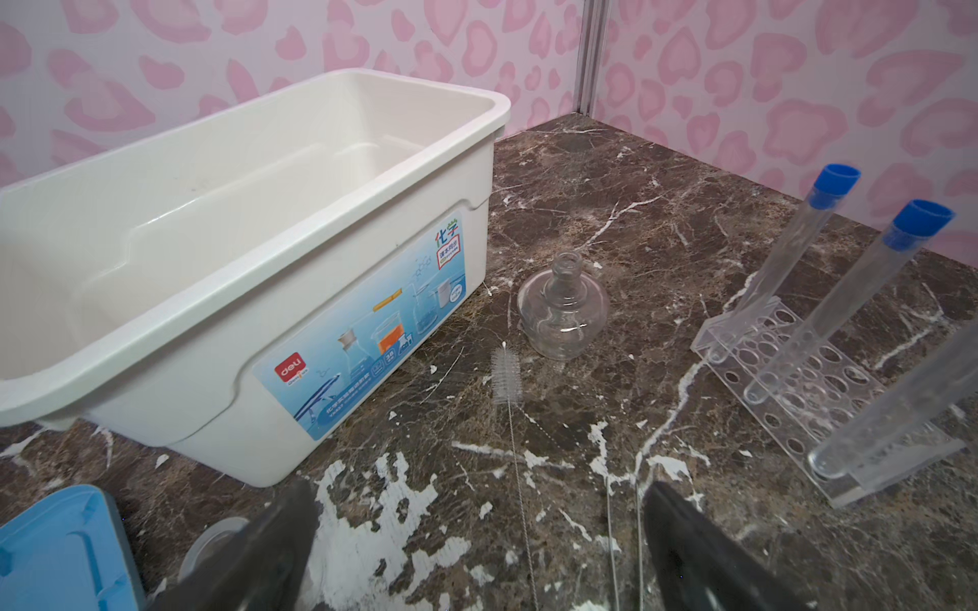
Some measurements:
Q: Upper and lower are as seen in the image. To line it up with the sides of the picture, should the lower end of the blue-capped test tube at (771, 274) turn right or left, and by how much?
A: Turn it 34 degrees right.
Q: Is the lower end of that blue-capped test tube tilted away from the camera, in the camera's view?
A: Yes.
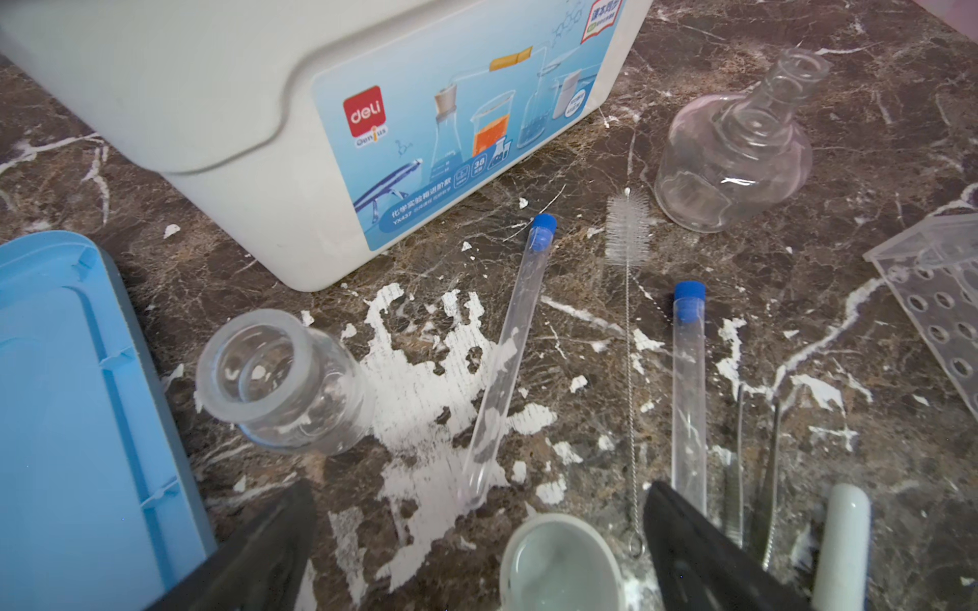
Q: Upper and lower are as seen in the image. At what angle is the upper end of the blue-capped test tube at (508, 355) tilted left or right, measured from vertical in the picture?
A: 15 degrees right.
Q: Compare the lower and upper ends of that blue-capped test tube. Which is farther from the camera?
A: Upper.
